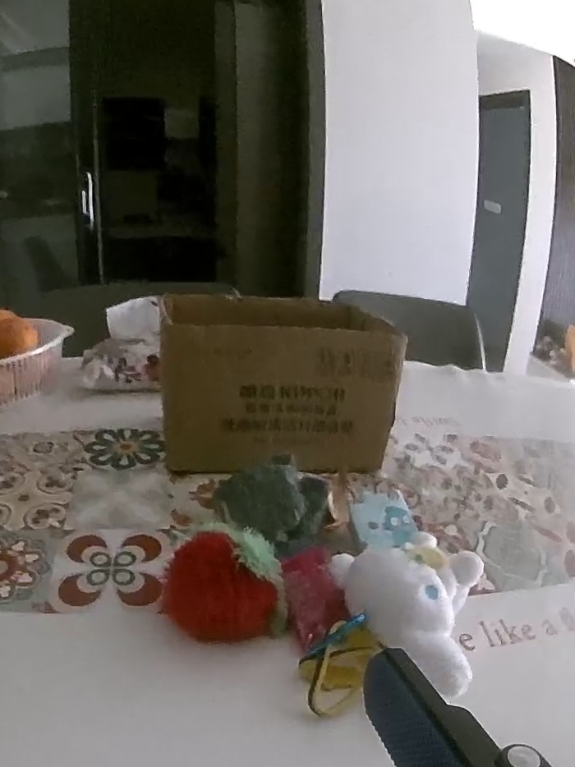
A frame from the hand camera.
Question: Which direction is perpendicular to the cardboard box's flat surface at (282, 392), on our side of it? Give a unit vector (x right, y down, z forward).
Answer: x=0.23, y=0.37, z=-0.90

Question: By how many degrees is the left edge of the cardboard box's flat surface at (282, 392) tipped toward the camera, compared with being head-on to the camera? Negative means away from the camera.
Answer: 14

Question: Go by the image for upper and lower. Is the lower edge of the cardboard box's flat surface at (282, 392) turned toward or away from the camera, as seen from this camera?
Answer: away from the camera

